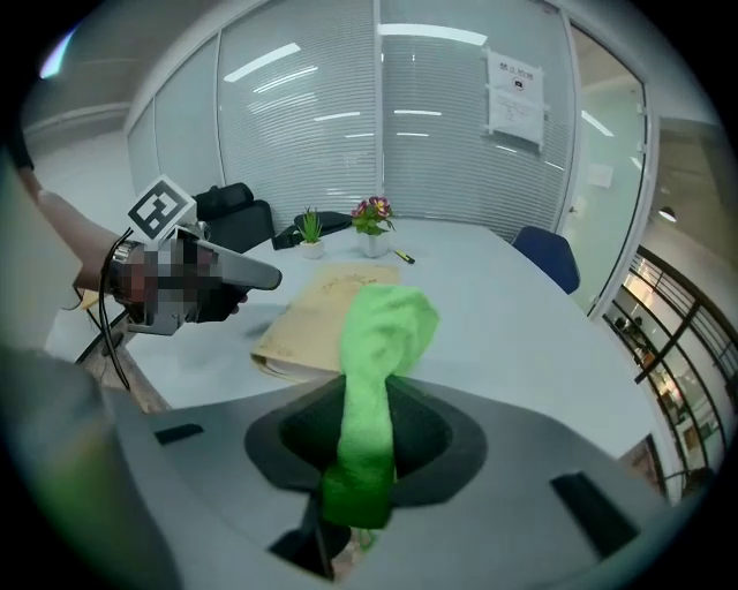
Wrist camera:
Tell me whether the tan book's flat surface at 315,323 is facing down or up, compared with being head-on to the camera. Up
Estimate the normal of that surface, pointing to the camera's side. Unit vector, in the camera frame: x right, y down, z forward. [-0.06, -0.82, -0.58]
